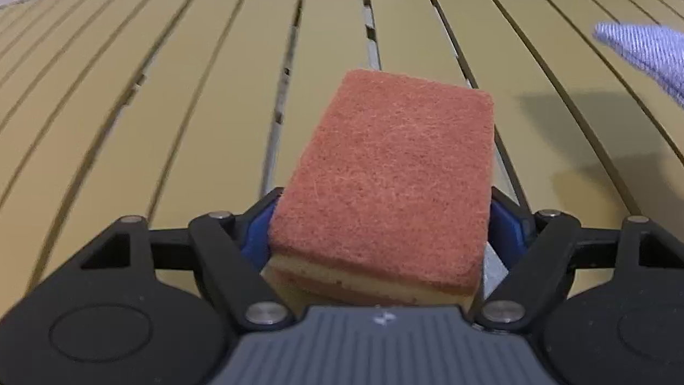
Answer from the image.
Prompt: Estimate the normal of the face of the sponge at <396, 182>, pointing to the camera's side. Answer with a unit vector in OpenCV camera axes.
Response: x=-0.05, y=-0.60, z=-0.80

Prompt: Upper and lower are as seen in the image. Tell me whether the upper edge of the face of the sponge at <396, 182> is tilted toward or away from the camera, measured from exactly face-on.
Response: away from the camera

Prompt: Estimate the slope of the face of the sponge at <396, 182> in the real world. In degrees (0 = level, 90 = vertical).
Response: 3 degrees

